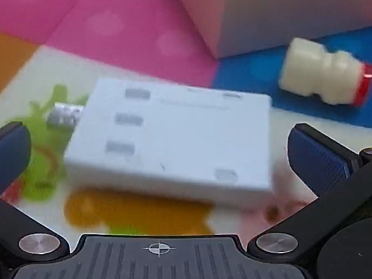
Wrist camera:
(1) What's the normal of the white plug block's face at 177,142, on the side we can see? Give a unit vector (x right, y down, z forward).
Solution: x=0.05, y=-0.60, z=-0.80
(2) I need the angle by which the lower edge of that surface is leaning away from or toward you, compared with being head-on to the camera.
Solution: 36 deg toward
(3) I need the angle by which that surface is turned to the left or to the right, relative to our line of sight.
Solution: 2 deg right
